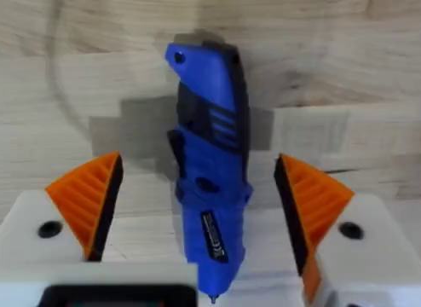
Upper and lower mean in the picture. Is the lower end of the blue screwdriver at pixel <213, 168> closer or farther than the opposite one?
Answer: Farther.
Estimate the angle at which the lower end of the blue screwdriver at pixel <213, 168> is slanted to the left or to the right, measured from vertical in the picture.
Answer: 0 degrees.
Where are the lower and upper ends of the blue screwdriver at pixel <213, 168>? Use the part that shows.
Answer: <213, 303> and <213, 41>
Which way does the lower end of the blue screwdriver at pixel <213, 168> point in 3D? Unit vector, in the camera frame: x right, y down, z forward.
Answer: (0.00, 0.92, 0.40)
